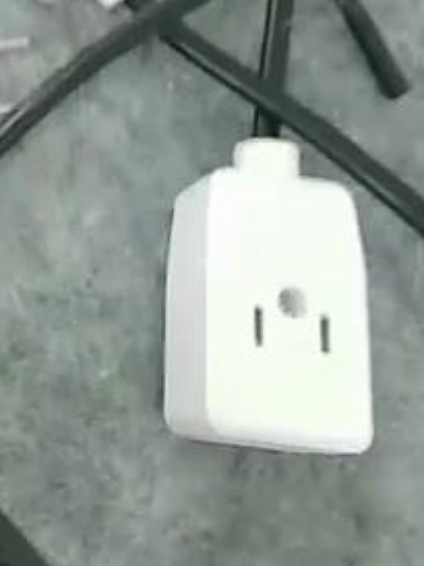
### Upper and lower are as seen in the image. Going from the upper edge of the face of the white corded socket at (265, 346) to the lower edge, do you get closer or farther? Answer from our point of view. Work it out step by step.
Normal (right, down, forward): x=0.41, y=-0.19, z=-0.89
Result: Closer

